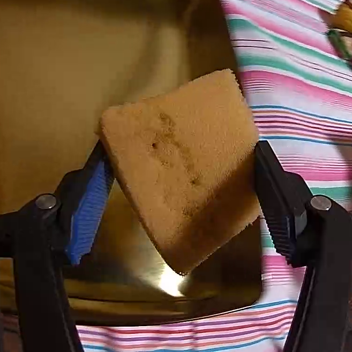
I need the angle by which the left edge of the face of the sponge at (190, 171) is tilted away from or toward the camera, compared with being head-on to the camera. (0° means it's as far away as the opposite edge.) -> toward the camera by 14 degrees
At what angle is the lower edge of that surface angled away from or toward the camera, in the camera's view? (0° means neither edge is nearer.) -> toward the camera by 1 degree
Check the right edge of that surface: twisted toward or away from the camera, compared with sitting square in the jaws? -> away from the camera
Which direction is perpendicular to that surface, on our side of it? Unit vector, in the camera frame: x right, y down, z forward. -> (0.20, 0.00, -0.98)
